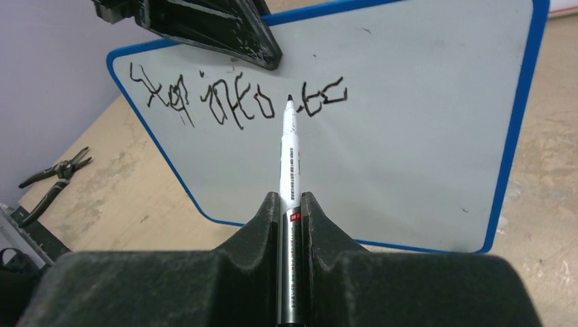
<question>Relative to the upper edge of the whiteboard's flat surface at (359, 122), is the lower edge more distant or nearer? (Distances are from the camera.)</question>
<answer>More distant</answer>
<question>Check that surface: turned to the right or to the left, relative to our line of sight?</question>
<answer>Left</answer>
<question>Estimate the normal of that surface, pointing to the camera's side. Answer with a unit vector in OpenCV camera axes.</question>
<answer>(-0.34, 0.64, -0.68)</answer>
